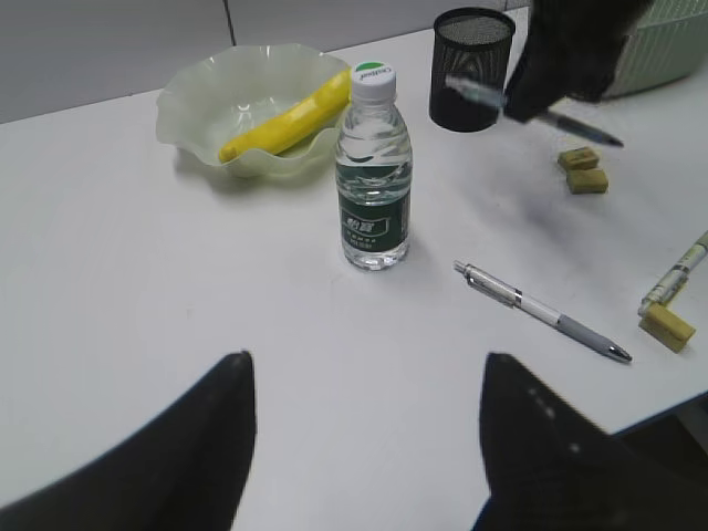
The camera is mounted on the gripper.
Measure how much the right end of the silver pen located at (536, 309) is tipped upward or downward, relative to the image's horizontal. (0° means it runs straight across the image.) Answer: Downward by 28 degrees
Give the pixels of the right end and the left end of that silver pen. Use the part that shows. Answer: (631, 359) and (452, 265)
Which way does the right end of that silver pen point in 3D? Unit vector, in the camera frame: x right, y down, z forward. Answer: [0.78, 0.45, -0.43]
